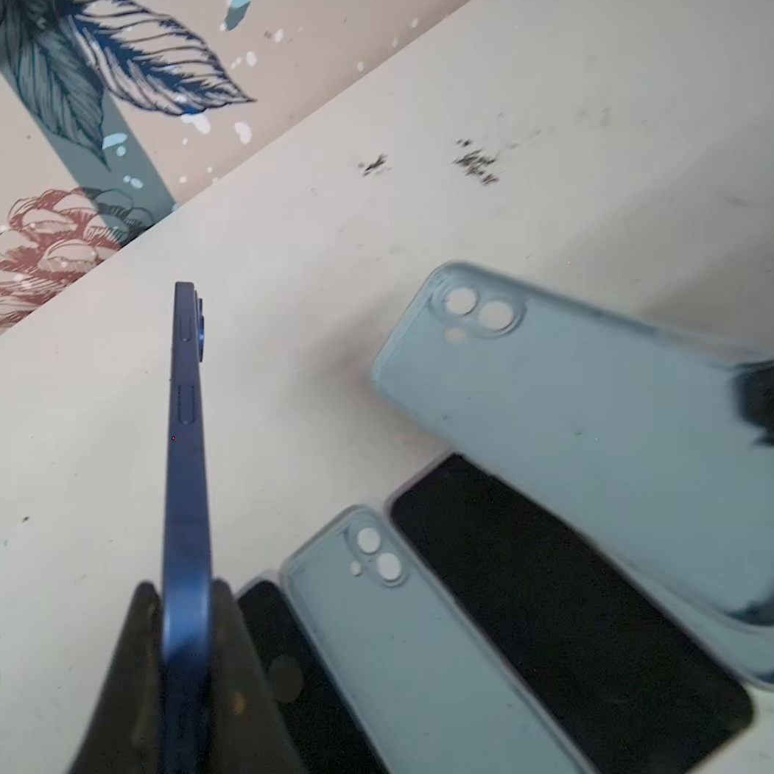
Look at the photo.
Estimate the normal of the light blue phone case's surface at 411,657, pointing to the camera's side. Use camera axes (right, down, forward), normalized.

[-0.15, -0.50, -0.85]

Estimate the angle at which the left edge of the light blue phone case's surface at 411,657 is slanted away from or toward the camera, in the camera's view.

6° away from the camera.

